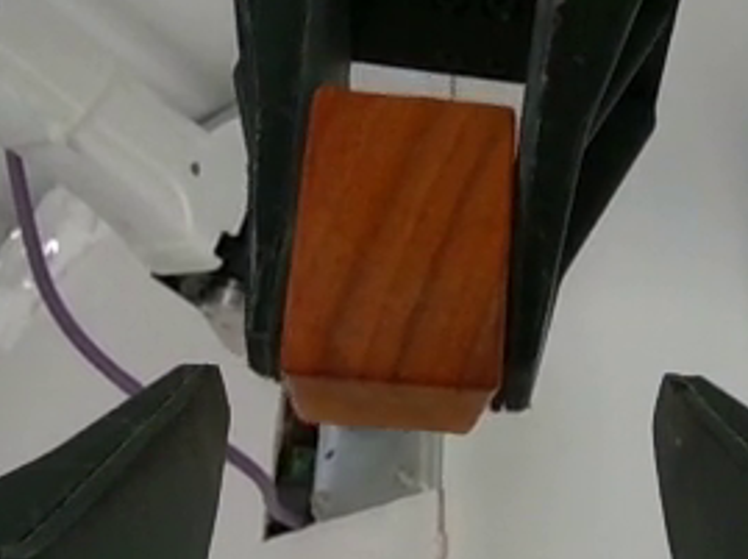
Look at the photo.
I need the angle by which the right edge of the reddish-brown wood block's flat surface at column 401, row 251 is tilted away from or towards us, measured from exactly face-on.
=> 0 degrees
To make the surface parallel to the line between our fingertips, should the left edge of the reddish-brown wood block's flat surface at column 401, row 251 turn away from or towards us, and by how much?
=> turn it 2 degrees away from us
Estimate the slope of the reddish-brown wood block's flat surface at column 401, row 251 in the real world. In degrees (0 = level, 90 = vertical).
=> 44 degrees
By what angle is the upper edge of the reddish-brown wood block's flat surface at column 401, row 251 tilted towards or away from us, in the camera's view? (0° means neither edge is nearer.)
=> 17 degrees away
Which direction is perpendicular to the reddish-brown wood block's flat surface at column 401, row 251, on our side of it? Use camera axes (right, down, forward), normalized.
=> [-0.03, -0.26, -0.97]
